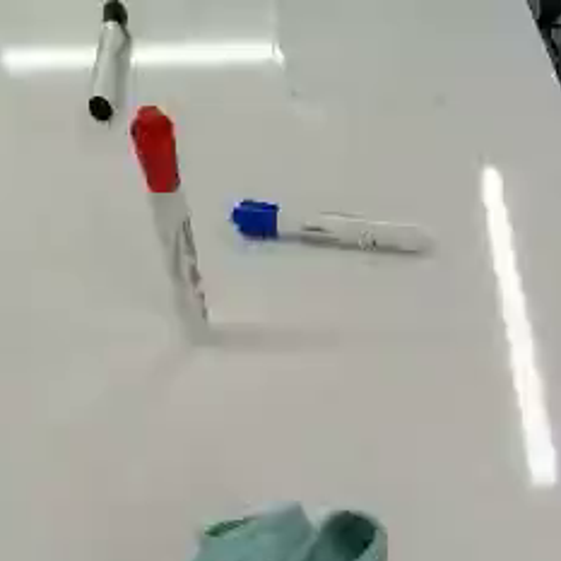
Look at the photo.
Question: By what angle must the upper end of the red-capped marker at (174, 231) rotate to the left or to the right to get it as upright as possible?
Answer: turn it right by 1°

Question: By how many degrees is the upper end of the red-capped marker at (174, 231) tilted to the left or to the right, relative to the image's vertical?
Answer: left by 13°

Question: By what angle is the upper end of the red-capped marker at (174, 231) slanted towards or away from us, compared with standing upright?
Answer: 0°

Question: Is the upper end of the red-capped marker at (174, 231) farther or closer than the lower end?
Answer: closer

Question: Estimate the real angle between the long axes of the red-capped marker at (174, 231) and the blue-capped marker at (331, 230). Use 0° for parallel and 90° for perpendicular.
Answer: 88°

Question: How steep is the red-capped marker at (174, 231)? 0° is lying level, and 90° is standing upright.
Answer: 89°

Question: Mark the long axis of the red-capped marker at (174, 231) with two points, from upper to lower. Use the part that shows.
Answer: (146, 106) and (198, 336)

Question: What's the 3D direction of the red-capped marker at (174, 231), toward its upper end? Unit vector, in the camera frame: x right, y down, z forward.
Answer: (-0.04, -0.73, -0.68)

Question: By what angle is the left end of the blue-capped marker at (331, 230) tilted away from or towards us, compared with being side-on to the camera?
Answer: away by 2°

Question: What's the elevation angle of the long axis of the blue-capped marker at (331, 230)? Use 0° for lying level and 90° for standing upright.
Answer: 1°

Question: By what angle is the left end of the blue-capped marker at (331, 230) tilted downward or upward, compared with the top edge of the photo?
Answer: up by 7°

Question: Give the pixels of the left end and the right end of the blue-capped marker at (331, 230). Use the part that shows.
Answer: (231, 218) and (430, 242)

